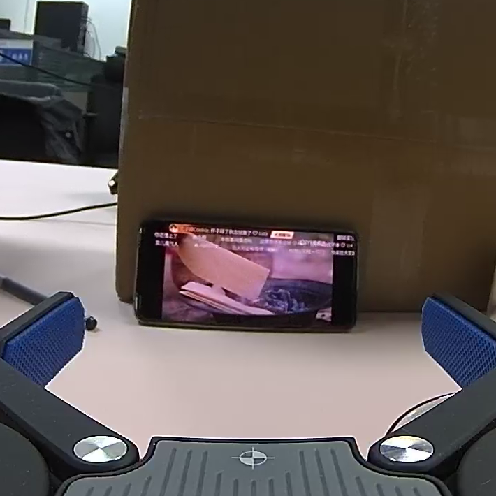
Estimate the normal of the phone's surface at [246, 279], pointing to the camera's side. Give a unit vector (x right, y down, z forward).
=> [0.12, -0.08, -0.99]
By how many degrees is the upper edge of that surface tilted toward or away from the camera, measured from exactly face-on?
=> 1° away
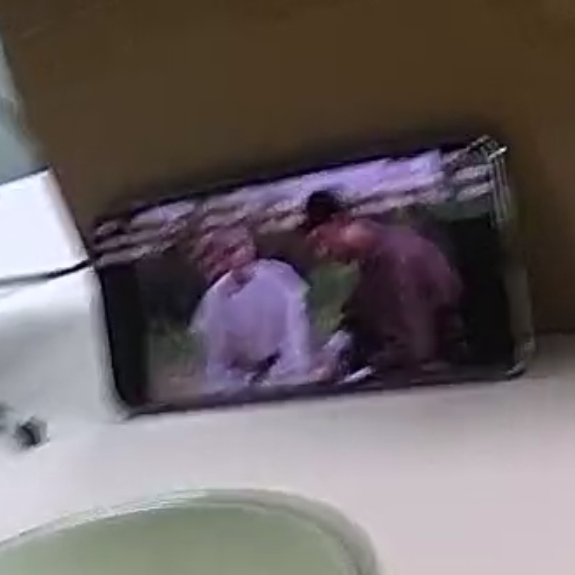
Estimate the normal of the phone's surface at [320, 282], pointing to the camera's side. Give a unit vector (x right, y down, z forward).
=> [-0.49, -0.02, -0.87]
